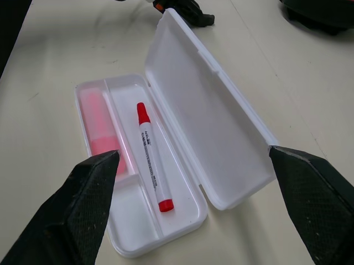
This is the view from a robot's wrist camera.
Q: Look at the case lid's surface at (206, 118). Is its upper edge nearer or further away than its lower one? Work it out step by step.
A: Normal (right, down, forward): (-0.88, 0.14, -0.46)
Result: nearer
